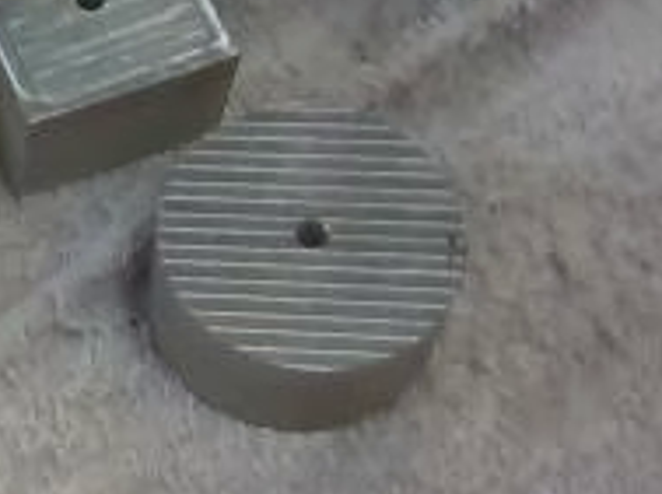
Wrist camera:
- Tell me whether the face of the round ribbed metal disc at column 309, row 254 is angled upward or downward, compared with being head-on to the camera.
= up
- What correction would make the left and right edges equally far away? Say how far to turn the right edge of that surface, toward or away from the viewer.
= turn it toward the viewer by 7 degrees
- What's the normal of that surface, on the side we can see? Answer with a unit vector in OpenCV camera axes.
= [0.13, -0.41, -0.90]
